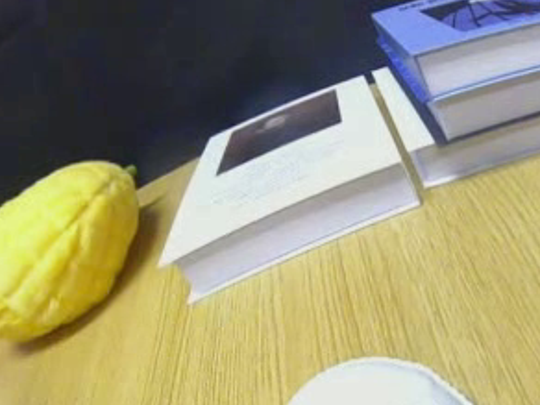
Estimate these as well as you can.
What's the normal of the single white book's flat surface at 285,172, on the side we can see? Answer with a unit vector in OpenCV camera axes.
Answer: [-0.47, -0.80, -0.37]
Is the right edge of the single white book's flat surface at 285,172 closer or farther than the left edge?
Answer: closer
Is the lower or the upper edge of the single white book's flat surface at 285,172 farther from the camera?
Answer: the upper edge
